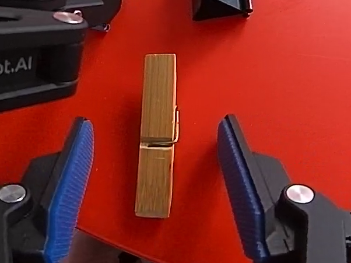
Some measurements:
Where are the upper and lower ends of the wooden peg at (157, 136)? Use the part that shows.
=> (161, 53) and (153, 217)
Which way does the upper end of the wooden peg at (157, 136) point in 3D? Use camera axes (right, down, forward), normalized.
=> x=0.03, y=-0.99, z=0.14
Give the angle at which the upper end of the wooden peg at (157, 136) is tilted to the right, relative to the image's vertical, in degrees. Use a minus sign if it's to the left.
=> 3
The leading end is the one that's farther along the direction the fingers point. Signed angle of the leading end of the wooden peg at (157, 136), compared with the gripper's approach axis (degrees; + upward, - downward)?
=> 52
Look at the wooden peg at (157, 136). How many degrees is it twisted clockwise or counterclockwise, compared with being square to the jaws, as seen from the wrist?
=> 4 deg clockwise
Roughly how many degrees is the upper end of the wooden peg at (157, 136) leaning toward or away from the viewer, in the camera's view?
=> 8 deg away from the viewer
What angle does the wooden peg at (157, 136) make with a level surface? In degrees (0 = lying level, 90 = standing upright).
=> 5 deg
